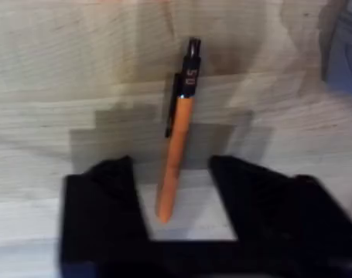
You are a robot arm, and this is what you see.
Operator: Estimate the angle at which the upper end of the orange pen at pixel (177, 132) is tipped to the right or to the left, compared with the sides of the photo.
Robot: Right by 10 degrees.
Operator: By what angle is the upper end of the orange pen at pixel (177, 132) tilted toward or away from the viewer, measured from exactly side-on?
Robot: Toward by 33 degrees.
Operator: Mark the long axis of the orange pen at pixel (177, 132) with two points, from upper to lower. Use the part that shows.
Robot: (193, 38) and (162, 221)
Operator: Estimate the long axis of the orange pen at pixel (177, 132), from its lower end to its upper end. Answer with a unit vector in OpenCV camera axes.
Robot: (0.14, -0.85, -0.51)
